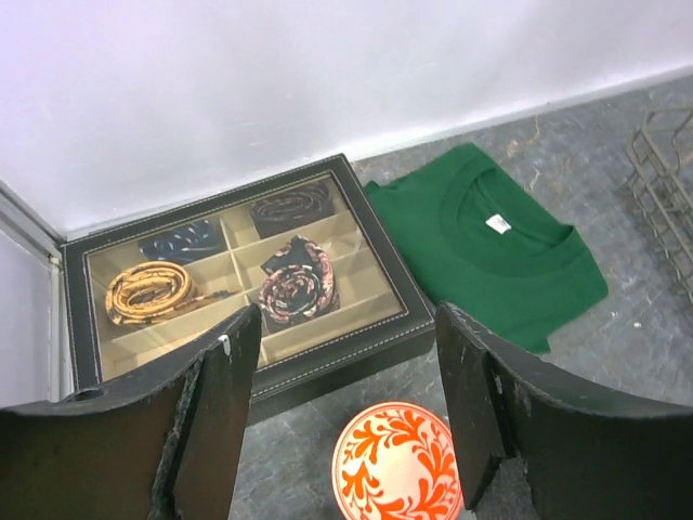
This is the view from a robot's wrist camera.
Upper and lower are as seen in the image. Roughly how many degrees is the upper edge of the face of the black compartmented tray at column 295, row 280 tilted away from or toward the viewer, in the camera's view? 31 degrees away from the viewer
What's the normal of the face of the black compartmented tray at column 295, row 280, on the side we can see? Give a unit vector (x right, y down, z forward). [-0.03, -0.55, -0.84]
